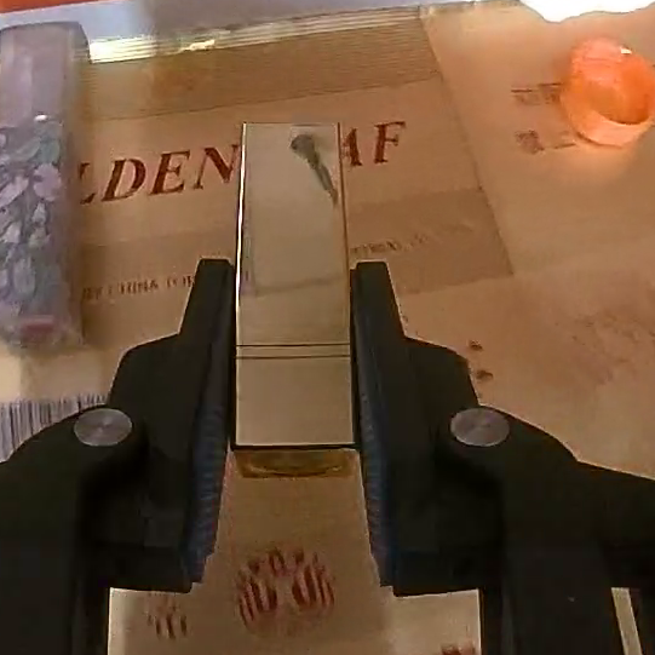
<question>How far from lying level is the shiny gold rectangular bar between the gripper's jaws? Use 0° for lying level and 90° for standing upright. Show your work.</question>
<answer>Ends: upper (285, 121); lower (295, 453)
Axis, lower to upper (right, down, forward): [-0.05, -0.90, 0.44]
Up: [0.10, -0.27, -0.96]
Result: 11°.</answer>
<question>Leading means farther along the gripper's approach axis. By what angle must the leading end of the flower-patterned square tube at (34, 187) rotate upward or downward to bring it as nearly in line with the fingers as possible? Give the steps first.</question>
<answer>Ends: upper (48, 21); lower (29, 353)
Axis, lower to upper (right, down, forward): [-0.13, -0.96, 0.26]
Fingers: [-0.04, -0.55, 0.83]
Result: Turn it 41° downward.</answer>
